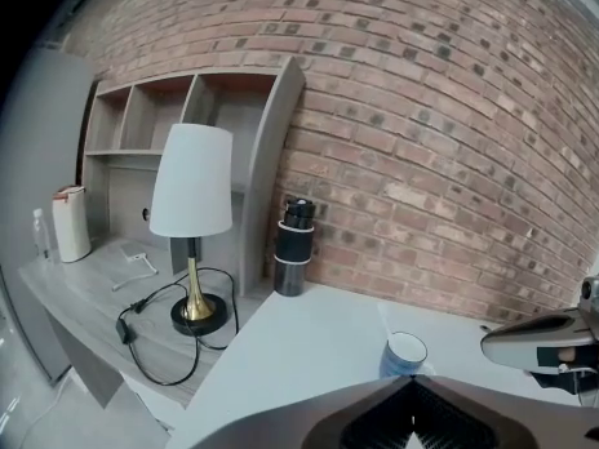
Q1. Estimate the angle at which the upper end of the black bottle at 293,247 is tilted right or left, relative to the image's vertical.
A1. right by 9°

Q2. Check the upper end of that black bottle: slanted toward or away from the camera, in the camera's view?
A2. toward

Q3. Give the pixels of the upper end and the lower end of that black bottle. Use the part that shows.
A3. 302,198 and 287,296

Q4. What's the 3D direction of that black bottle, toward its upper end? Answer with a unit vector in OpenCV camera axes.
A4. [0.19, -0.97, -0.17]

